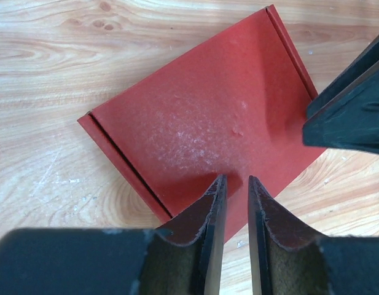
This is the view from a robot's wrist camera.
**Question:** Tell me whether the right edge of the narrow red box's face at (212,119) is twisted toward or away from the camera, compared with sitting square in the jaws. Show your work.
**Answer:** Normal (right, down, forward): [0.27, 0.02, -0.96]
Line between the fingertips: [0.99, 0.01, -0.17]
Result: Away.

